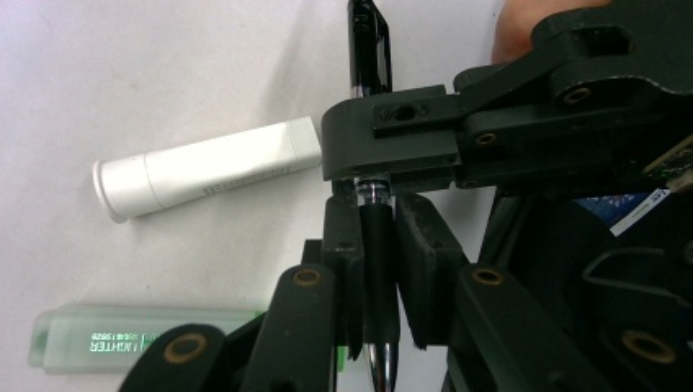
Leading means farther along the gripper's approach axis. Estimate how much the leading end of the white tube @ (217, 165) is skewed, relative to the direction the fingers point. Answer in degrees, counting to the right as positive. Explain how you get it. Ends: right (316, 137); left (99, 198)
Axis, left to right (right, down, forward): (0.92, -0.30, 0.24)
Fingers: (0.00, -0.30, 0.95)
Result: 71
